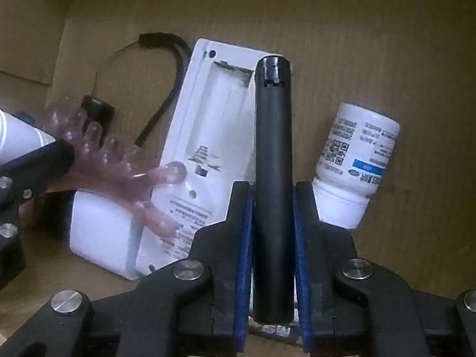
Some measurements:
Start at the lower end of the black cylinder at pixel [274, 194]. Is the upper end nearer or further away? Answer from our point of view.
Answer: Further away.
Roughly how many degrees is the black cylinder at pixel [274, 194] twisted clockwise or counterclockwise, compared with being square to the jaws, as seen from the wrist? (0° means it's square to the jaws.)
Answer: 0 degrees.
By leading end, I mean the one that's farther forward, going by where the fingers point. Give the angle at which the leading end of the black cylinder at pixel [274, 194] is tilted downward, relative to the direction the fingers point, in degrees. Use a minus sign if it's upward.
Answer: -53
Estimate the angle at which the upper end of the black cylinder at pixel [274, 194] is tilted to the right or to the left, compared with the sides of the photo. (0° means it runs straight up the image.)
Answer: 0 degrees.
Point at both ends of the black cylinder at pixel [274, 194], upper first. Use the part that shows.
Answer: [273, 54] and [275, 332]
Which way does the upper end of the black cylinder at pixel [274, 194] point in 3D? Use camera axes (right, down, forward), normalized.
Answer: x=0.02, y=-0.98, z=0.18
